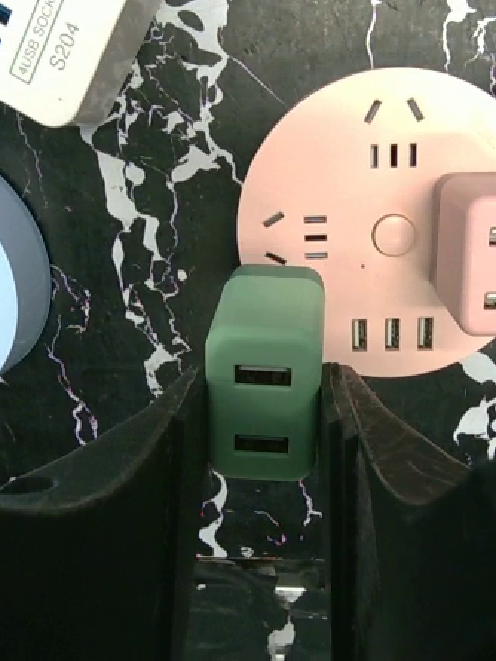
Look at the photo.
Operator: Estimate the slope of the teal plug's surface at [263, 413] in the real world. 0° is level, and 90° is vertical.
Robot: 4°
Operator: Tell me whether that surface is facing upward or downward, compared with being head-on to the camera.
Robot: down
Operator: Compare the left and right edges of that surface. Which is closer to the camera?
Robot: right
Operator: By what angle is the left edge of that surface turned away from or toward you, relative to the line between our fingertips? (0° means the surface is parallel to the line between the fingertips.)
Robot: 5° away
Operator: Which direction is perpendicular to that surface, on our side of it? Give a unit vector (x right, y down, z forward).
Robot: (-0.14, 0.44, -0.89)
